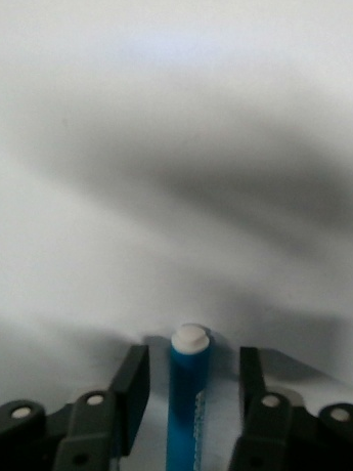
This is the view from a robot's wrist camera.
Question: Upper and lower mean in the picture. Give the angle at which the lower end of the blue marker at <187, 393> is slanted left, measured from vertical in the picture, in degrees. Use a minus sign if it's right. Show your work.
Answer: Ends: lower <183, 470>; upper <189, 324>
Result: 2

